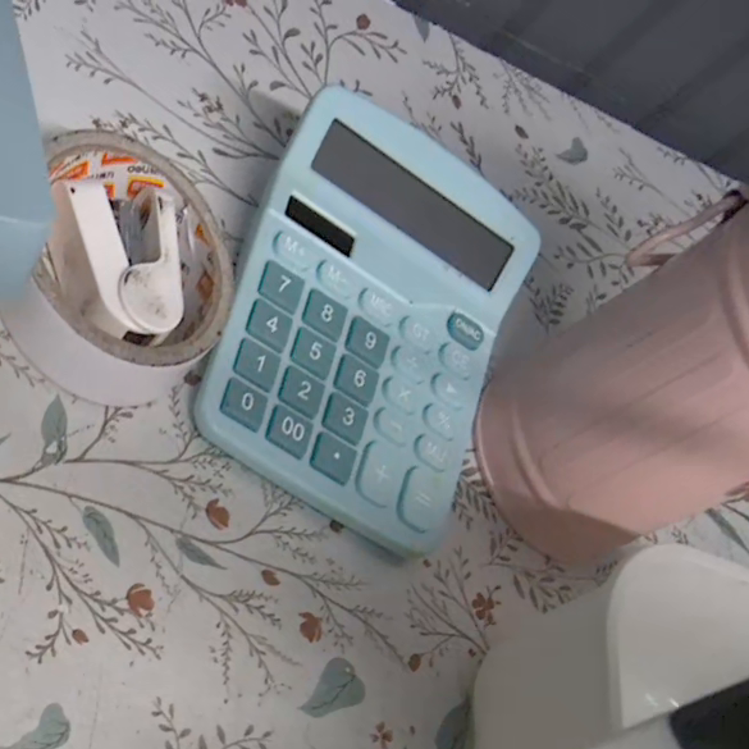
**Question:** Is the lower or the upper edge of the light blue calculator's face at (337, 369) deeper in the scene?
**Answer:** upper

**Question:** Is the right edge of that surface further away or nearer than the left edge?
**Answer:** further away

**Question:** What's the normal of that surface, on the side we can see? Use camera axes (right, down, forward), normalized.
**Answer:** (0.65, -0.39, -0.65)

